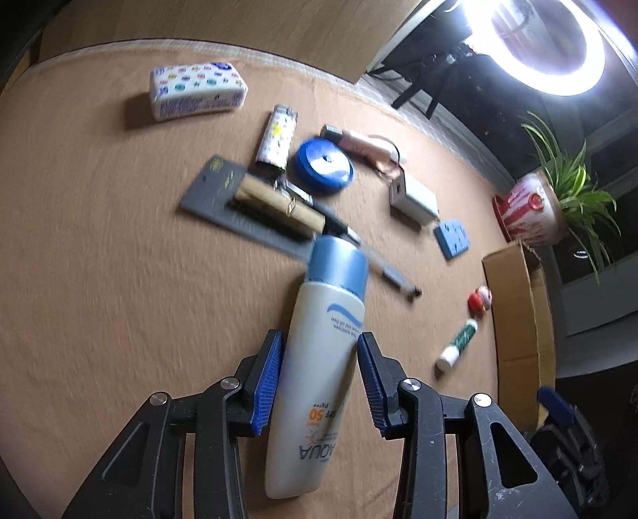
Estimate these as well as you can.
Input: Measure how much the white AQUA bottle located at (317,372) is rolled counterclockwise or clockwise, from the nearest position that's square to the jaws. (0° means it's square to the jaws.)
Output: 13 degrees clockwise
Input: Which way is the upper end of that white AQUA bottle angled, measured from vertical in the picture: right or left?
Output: right
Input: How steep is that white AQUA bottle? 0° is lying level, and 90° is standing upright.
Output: 1 degree
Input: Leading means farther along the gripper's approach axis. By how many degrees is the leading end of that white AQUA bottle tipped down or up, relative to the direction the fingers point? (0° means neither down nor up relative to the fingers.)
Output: 50 degrees up
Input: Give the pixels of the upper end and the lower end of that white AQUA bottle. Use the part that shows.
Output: (341,237) and (290,502)
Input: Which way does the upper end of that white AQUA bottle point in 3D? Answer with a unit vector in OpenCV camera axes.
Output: x=0.18, y=-0.87, z=0.46
